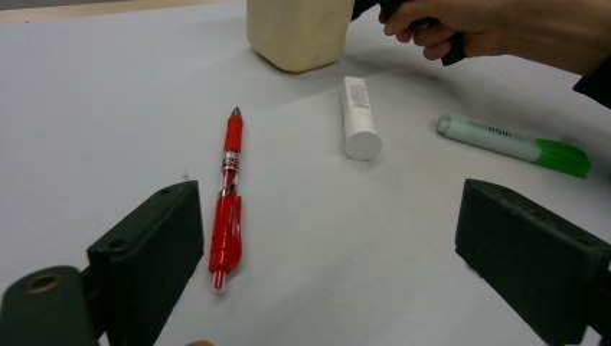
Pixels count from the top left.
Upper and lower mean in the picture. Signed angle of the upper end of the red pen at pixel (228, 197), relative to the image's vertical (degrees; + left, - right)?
-4
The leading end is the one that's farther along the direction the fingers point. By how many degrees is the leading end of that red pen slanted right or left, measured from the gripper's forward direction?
7° left.
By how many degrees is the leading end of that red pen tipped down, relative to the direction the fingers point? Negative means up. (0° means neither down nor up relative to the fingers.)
-30
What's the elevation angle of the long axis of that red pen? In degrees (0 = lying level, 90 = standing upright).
1°.
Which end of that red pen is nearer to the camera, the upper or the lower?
The lower end.
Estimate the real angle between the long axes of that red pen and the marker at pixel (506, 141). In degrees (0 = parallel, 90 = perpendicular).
66°.
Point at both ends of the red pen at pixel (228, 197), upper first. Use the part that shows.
(235, 107) and (222, 291)
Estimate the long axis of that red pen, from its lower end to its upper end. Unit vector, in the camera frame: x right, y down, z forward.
(-0.11, -0.73, 0.68)
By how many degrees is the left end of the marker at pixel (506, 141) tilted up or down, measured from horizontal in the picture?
16° up.
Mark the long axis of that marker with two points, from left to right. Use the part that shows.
(438, 121) and (590, 166)
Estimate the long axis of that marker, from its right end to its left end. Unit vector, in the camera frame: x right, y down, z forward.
(-0.94, -0.31, 0.12)
